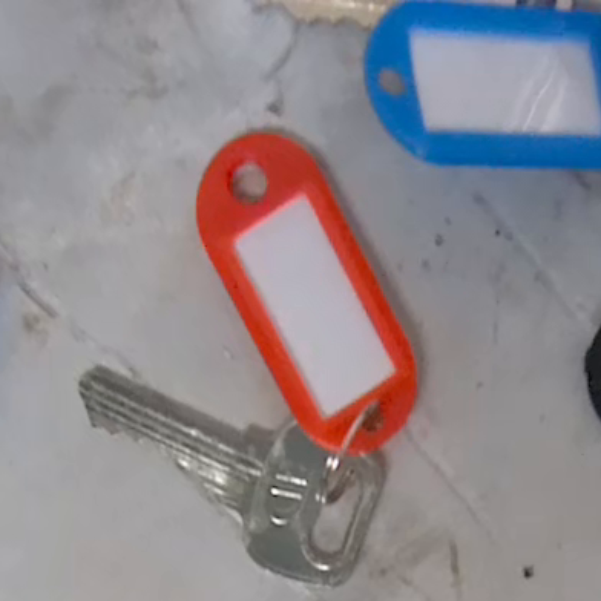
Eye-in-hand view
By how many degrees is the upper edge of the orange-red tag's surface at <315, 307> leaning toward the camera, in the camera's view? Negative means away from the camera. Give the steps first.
Normal (right, down, forward): (-0.14, -0.30, -0.94)
Result: -18
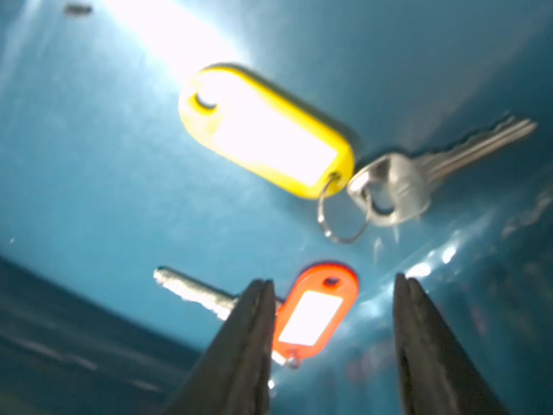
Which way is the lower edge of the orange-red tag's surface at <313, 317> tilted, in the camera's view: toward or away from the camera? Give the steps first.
Normal (right, down, forward): (-0.13, 0.69, -0.71)
Result: away
